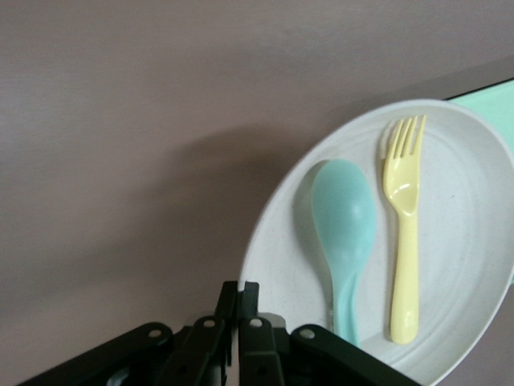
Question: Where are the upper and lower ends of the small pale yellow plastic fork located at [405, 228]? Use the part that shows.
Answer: [402, 118] and [408, 345]

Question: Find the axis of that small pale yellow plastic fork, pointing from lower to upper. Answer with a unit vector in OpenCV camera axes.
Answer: [-0.17, -0.94, -0.29]

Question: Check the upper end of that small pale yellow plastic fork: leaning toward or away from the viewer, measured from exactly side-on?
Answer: toward

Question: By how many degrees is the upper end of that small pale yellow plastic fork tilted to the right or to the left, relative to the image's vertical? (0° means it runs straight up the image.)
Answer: 1° left

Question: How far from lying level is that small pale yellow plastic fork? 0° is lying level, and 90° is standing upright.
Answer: 3°

